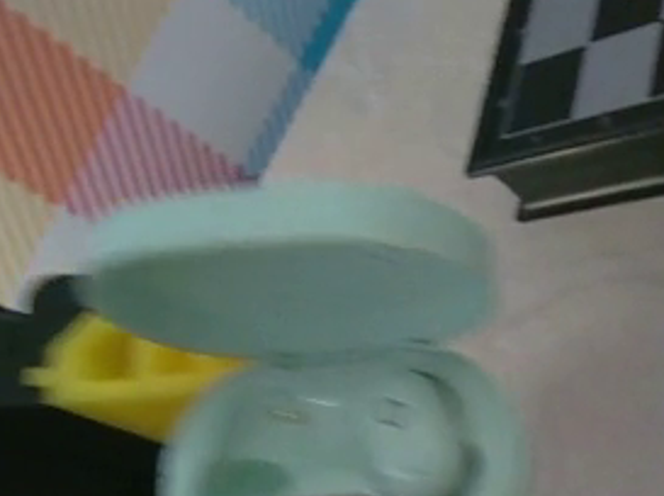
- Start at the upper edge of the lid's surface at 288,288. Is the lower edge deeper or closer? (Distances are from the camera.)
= deeper
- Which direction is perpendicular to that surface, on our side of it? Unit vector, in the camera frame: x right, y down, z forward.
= [-0.07, 0.87, -0.48]
